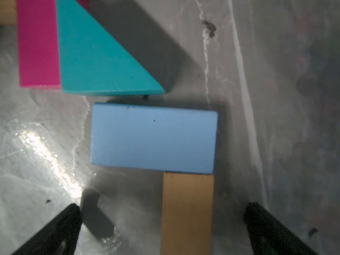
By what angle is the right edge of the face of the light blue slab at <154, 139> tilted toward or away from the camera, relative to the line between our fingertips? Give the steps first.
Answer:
Normal (right, down, forward): x=0.08, y=0.11, z=-0.99
Line between the fingertips: x=1.00, y=0.01, z=0.09
Result: 0°
